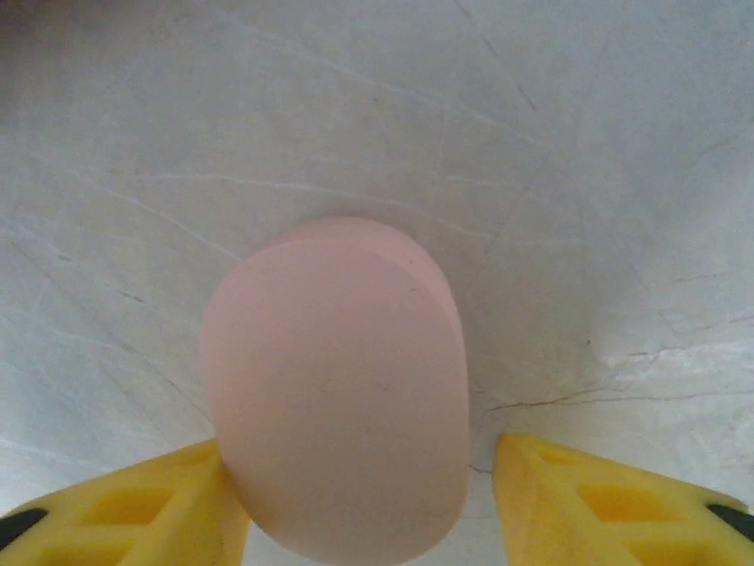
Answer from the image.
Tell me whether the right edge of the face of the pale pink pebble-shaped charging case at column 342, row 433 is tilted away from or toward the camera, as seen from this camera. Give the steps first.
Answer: Normal (right, down, forward): x=-0.08, y=0.34, z=-0.94
Result: Toward.
